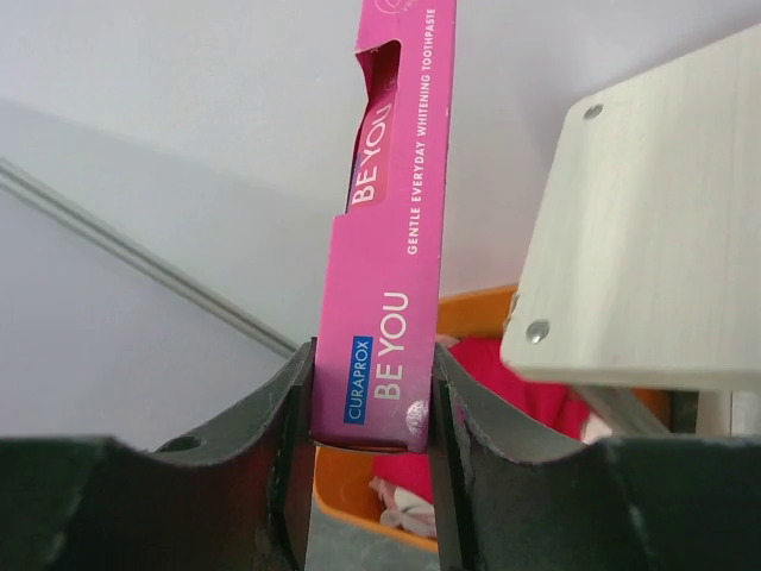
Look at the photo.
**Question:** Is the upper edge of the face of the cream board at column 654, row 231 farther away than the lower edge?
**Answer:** Yep

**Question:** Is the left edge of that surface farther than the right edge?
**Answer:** Yep

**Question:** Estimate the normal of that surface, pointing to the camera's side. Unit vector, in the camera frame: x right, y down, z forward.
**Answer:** x=-0.67, y=-0.54, z=-0.51

